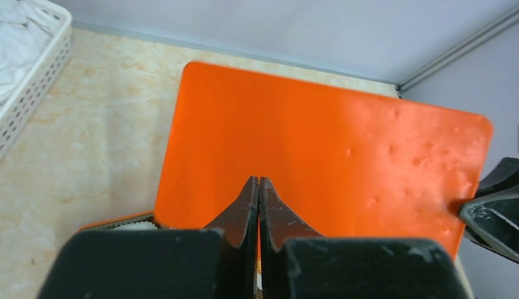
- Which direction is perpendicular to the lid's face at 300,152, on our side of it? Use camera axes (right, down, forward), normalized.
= x=-0.20, y=-0.04, z=-0.98
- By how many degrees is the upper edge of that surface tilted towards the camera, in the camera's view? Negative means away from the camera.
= -2
